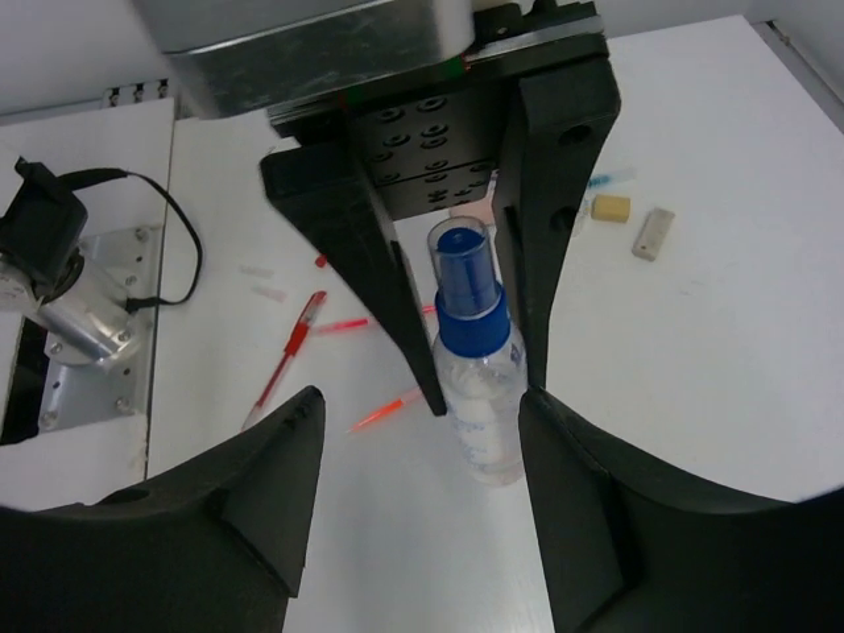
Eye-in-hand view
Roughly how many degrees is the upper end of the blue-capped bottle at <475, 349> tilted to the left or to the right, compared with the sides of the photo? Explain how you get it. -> Ends: upper <457, 217>; lower <494, 486>
Result: Left by 8 degrees
